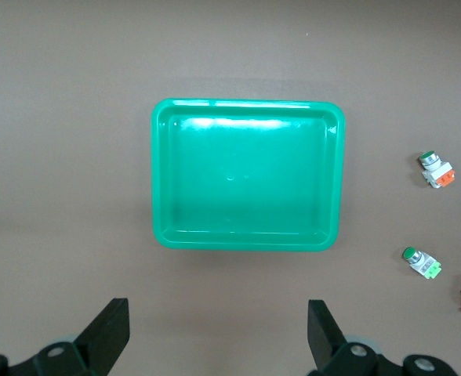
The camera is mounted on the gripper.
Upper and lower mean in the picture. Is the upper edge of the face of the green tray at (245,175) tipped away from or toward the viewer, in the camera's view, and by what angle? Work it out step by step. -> Normal (right, down, forward): [-0.02, 0.13, -0.99]
Result: 5 degrees toward
